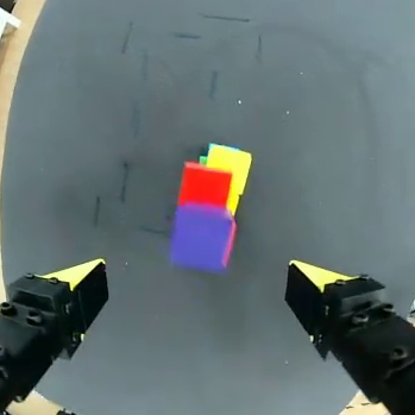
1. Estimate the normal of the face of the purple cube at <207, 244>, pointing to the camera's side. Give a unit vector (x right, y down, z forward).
x=-0.07, y=0.23, z=-0.97
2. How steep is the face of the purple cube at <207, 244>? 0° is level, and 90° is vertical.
4 degrees.
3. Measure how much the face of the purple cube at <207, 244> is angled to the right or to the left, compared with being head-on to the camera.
To the left by 4 degrees.
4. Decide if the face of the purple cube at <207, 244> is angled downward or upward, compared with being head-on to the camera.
Downward.
